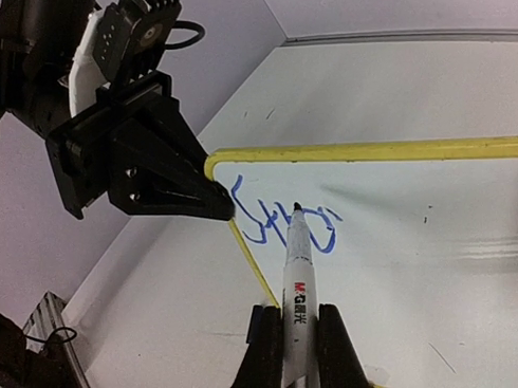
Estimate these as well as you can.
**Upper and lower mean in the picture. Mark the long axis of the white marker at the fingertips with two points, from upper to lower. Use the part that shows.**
299,203 and 299,387

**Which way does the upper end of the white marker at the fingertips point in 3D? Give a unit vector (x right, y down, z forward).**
x=0.10, y=-0.53, z=0.84

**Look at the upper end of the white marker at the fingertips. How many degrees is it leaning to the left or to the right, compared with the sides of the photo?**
0°

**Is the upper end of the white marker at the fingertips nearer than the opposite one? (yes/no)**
no

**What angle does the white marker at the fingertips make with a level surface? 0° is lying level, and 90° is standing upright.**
16°

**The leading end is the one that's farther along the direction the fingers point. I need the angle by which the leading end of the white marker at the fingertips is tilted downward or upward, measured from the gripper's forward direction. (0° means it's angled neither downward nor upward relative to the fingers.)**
down by 3°

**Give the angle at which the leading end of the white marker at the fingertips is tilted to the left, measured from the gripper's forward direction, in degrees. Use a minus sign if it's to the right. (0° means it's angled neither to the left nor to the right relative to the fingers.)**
0

